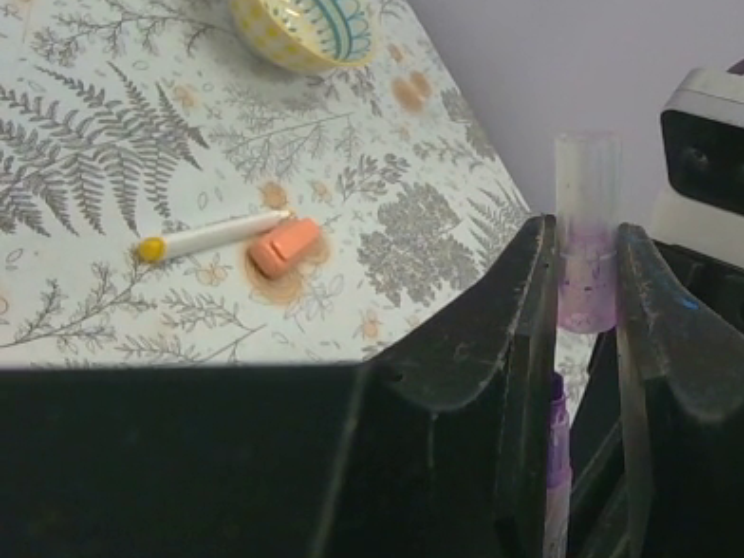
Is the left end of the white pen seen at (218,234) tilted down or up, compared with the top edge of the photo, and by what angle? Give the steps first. Ends: left (138,255); right (291,214)
Result: 15° down
